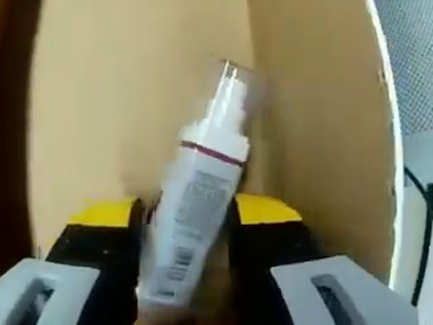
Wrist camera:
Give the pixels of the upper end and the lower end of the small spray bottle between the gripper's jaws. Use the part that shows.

(240,65) and (151,314)

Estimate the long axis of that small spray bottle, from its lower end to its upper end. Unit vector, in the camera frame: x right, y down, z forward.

x=0.30, y=-0.95, z=0.12

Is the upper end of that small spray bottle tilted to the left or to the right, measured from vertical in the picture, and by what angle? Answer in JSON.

{"direction": "right", "degrees": 20}

